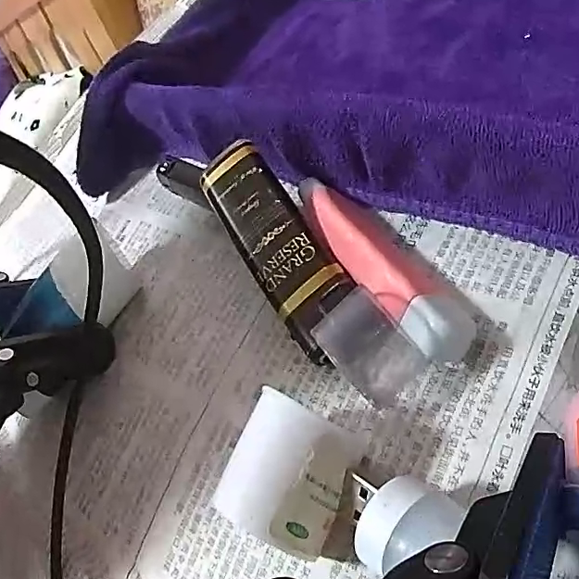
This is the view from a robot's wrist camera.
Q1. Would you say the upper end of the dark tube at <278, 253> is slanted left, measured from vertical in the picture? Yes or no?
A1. yes

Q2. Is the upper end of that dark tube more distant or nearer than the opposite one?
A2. more distant

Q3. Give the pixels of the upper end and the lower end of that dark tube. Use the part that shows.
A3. <218, 154> and <346, 348>

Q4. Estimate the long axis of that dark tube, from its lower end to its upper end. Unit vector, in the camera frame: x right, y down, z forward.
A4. [-0.52, -0.71, 0.48]

